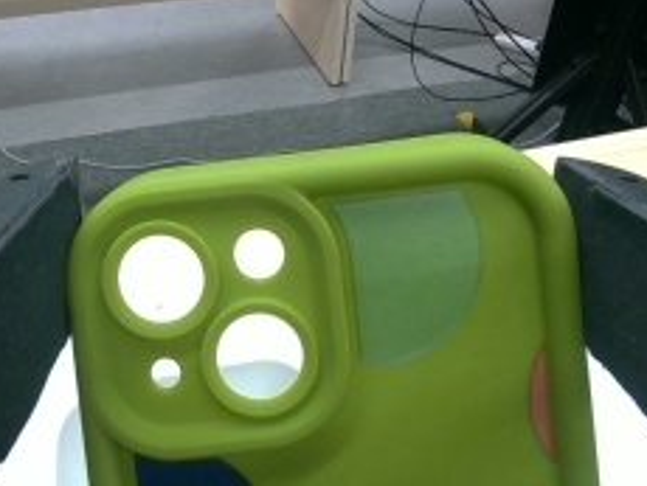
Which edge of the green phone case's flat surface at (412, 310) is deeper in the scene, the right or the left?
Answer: The right edge
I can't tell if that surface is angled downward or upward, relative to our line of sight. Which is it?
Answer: Downward
